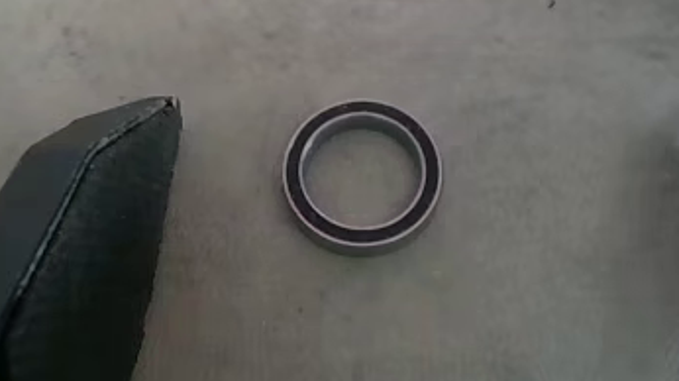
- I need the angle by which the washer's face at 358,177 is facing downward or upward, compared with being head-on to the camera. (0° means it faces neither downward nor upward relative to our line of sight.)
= 25° up
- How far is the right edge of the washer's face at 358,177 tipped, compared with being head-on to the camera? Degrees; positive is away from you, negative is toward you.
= 1
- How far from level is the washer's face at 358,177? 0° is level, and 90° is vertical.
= 2°
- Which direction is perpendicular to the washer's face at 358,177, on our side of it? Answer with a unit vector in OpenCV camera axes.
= x=0.00, y=-0.40, z=-0.92
